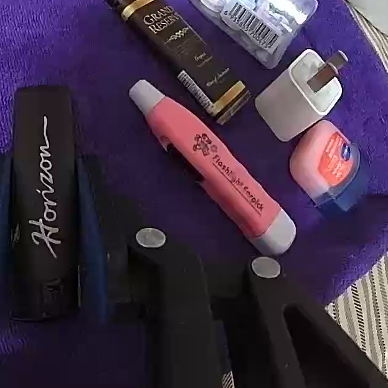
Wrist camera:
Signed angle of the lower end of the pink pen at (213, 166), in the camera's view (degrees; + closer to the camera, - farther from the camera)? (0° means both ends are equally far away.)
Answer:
-9
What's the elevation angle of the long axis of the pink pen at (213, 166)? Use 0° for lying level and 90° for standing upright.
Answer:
0°.
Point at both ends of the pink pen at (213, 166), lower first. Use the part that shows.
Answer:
(287, 249) and (135, 84)
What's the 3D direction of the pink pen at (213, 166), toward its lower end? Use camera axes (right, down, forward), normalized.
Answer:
[0.67, 0.72, 0.16]
